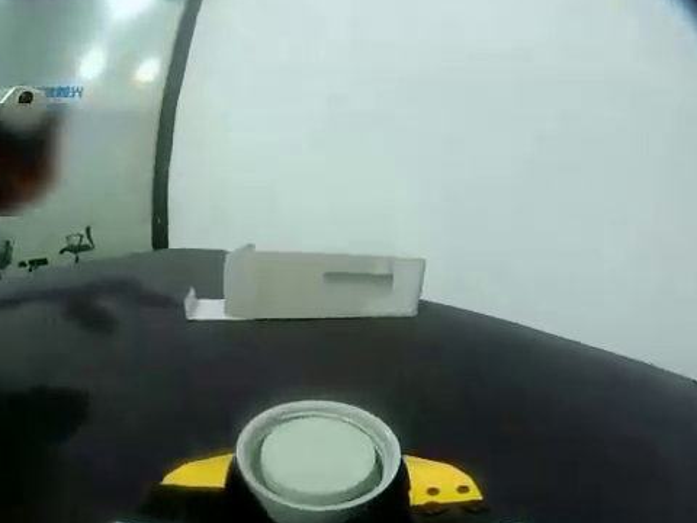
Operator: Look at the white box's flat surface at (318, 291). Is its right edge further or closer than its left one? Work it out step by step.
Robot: Normal (right, down, forward): [0.34, 0.21, -0.92]
Result: further
